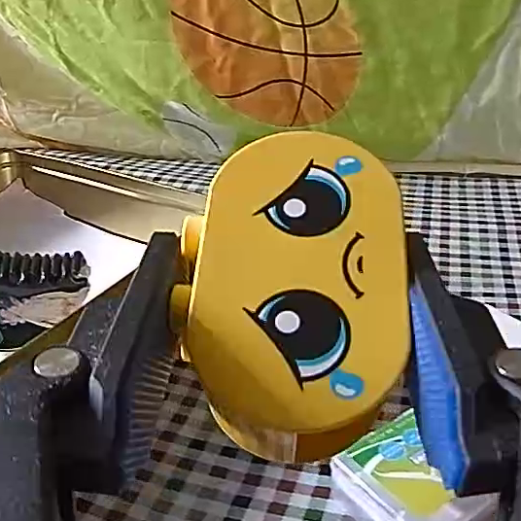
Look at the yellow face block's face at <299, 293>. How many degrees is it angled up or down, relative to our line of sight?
up by 26 degrees
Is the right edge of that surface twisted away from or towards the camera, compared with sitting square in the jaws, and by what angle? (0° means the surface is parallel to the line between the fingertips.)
0 degrees
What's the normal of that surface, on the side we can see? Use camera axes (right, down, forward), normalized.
x=-0.03, y=-0.48, z=-0.88
